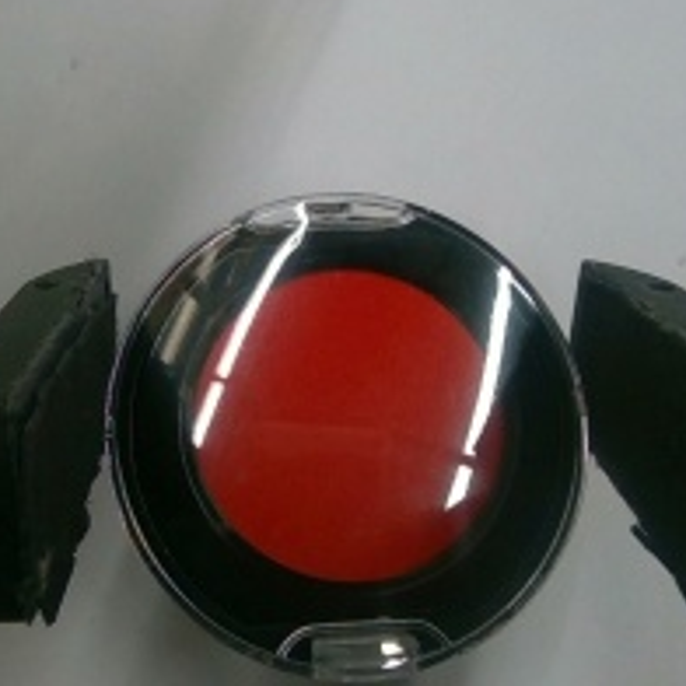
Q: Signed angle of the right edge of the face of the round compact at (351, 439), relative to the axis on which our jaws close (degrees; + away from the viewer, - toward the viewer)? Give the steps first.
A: Normal (right, down, forward): (0.12, -0.21, -0.97)
Line between the fingertips: (1.00, 0.00, 0.09)
Result: 2
